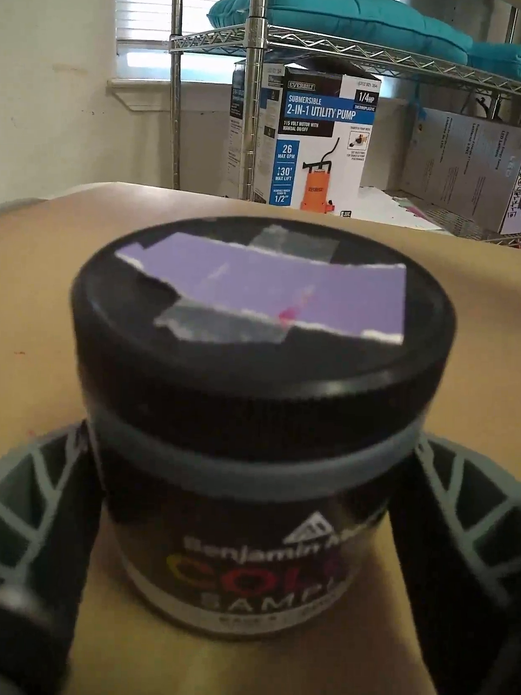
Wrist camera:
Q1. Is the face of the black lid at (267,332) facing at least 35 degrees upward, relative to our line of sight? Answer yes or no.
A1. Yes.

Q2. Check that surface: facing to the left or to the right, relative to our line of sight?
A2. Right.

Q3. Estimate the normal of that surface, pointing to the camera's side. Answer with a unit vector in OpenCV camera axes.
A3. (0.10, -0.76, -0.64)

